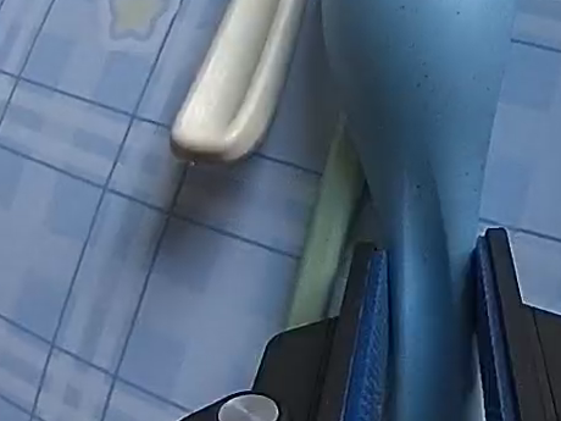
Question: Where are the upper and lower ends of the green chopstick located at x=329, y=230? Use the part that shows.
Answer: x=354, y=130 and x=305, y=331

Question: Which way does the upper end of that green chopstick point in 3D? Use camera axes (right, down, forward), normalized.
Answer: x=0.25, y=-0.97, z=0.05

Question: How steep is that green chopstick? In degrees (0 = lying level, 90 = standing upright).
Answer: 4 deg.

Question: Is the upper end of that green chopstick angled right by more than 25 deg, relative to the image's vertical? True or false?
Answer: False.

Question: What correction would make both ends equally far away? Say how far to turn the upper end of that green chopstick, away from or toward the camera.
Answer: Turn it toward the camera by 2 deg.

